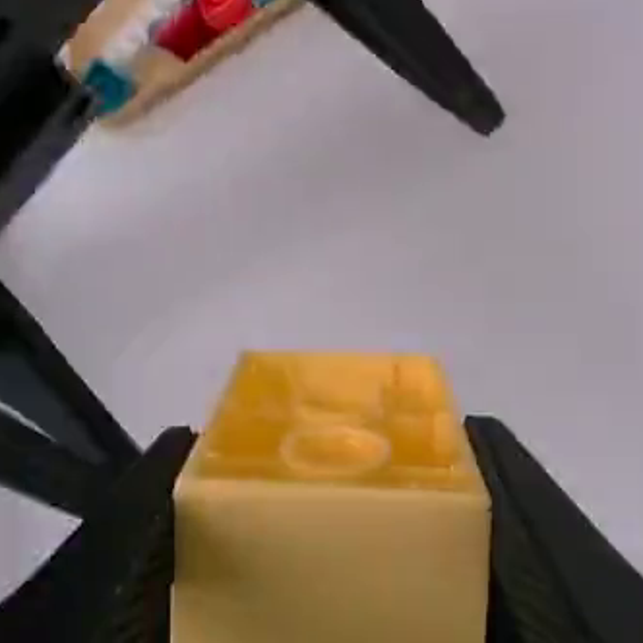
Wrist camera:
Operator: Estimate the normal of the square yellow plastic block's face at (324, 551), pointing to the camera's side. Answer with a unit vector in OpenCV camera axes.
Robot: [-0.04, 0.32, -0.95]
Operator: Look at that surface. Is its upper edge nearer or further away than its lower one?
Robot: Nearer
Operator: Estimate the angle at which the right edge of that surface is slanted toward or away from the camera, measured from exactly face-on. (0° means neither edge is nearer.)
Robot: Toward by 3 degrees
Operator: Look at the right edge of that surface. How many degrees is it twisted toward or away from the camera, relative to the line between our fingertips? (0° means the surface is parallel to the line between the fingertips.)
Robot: Toward by 1 degree
